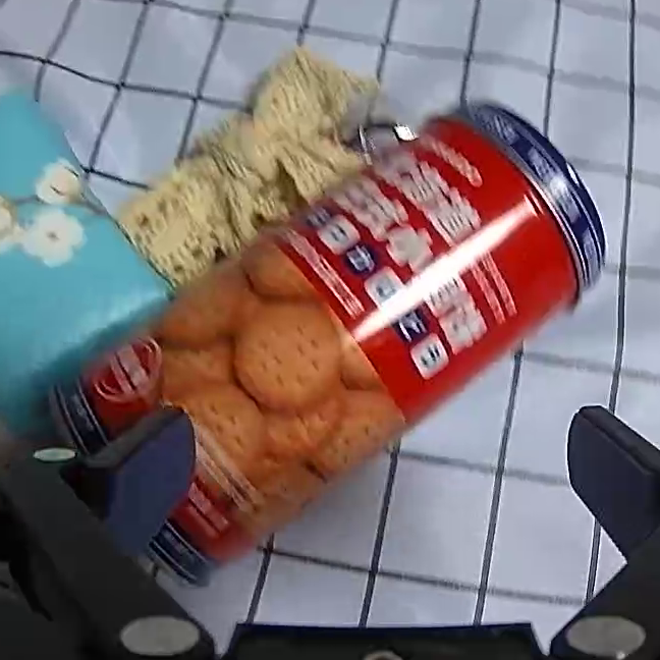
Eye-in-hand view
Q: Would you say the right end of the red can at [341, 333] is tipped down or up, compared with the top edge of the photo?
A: up
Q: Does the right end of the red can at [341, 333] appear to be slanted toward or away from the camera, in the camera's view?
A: away
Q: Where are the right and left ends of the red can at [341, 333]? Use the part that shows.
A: [560, 153] and [120, 508]
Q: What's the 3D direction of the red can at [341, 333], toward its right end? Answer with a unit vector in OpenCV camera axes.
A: [0.77, -0.62, 0.12]
